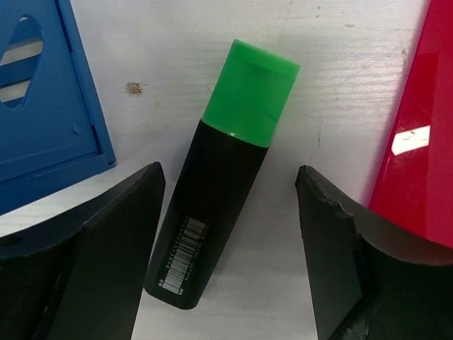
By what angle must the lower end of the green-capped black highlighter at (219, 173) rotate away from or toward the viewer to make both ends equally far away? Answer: turn it toward the viewer by 19 deg
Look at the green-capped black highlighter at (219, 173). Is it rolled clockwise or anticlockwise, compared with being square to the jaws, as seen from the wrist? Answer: clockwise
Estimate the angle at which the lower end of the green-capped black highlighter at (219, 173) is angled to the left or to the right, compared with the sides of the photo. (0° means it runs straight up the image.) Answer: left by 24 deg
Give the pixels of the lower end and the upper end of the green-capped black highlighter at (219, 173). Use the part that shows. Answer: (163, 301) and (272, 53)
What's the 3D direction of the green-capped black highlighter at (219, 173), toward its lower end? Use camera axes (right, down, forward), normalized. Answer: (-0.39, 0.88, 0.28)
